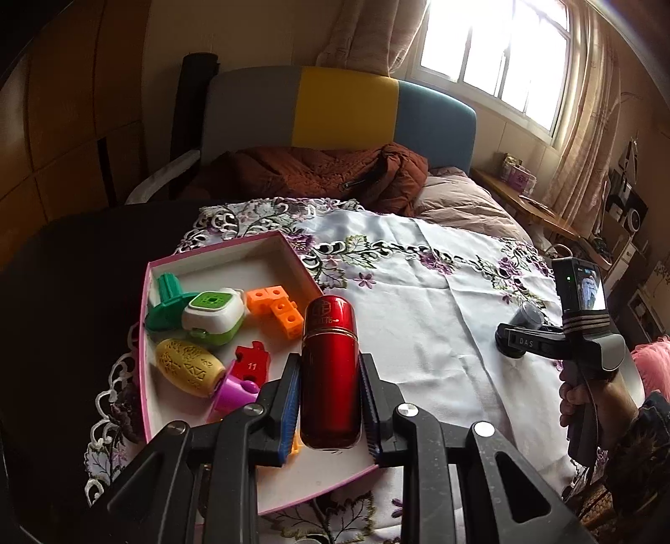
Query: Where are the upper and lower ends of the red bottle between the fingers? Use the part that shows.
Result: column 329, row 295 and column 330, row 450
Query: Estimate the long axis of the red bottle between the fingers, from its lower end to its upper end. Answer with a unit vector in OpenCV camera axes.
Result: (-0.02, -0.73, 0.68)
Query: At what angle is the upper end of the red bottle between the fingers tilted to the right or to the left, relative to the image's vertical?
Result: 0°.
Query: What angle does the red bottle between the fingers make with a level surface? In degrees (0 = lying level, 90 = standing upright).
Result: 7°.
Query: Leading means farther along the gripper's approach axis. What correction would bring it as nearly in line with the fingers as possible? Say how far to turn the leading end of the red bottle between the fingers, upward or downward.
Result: Turn it down by 36°.
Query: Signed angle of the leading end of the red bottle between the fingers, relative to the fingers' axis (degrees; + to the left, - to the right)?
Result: 0
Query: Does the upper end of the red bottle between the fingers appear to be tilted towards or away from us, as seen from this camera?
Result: Away.
